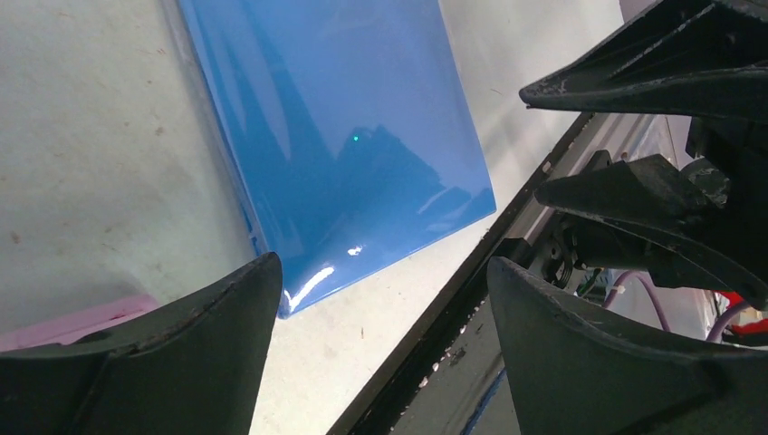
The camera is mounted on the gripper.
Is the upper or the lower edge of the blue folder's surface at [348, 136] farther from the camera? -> the upper edge
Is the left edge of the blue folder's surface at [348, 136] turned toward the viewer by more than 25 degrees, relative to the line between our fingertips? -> yes
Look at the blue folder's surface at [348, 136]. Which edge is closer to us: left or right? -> the left edge
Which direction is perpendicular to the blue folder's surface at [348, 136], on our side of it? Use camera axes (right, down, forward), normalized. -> [0.58, -0.10, -0.81]
